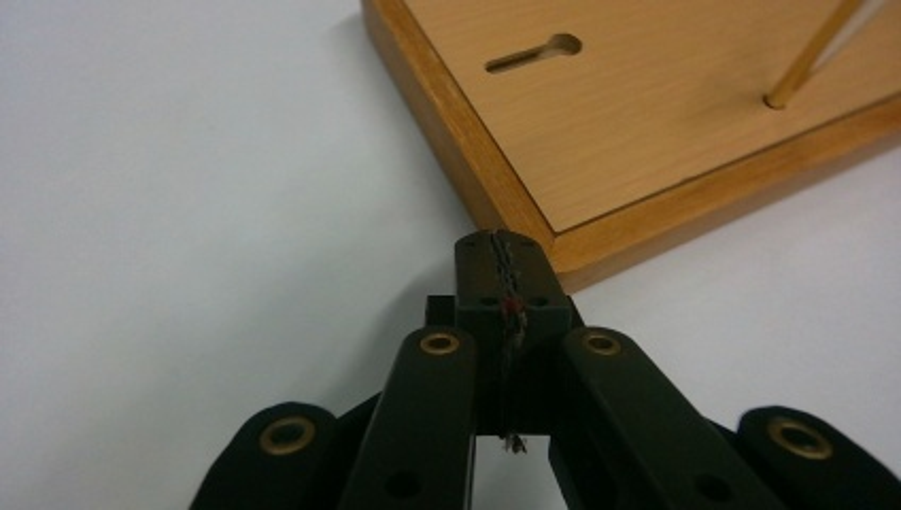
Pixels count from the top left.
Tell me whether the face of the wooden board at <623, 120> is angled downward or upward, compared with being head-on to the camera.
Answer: up
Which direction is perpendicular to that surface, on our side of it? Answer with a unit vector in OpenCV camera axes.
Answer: x=0.03, y=-0.42, z=-0.91
